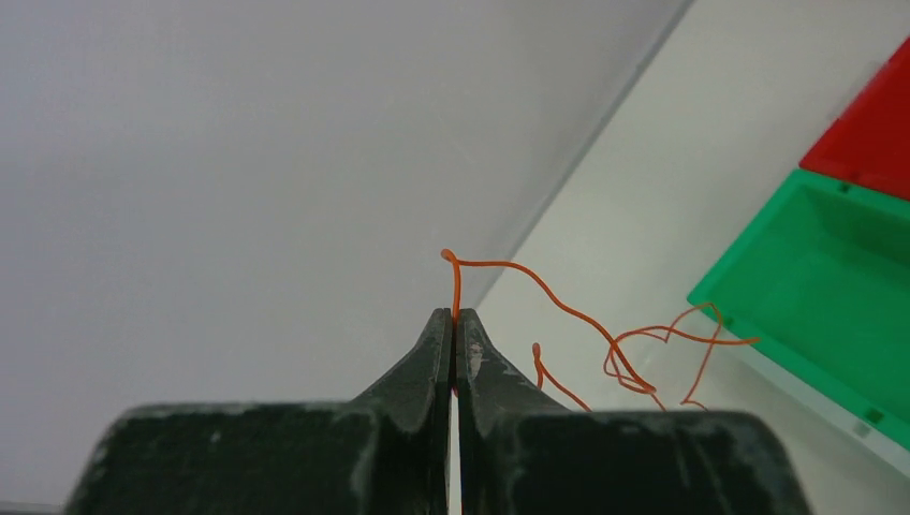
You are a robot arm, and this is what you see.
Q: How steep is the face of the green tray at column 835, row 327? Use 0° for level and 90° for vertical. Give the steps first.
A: Normal (right, down, forward): (-0.67, -0.42, -0.60)
Up: (-0.70, -0.41, -0.59)
Result: 2 deg
